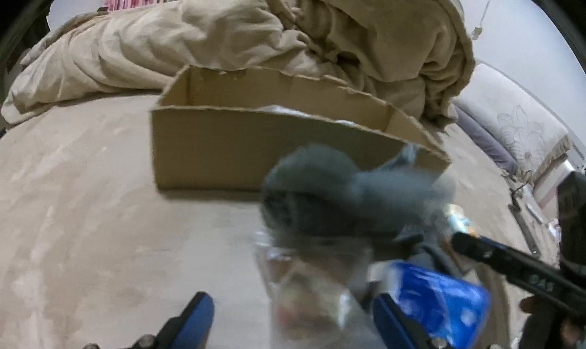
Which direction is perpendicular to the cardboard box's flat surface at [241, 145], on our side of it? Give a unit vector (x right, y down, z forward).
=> [0.17, 0.68, -0.71]
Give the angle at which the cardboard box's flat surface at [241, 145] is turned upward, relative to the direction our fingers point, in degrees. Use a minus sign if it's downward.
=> -44
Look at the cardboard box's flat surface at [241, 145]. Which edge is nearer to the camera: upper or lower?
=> upper
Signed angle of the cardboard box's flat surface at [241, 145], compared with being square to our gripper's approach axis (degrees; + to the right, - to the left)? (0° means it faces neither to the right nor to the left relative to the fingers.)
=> 13
